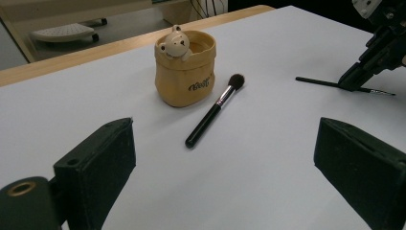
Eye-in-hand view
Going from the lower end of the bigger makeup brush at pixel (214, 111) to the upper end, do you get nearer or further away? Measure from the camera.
Further away.
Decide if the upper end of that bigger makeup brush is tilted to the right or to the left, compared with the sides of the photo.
Right.
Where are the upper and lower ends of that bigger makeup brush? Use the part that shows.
(241, 75) and (186, 147)
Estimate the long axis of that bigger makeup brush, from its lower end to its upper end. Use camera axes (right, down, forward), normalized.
(0.50, -0.62, 0.61)
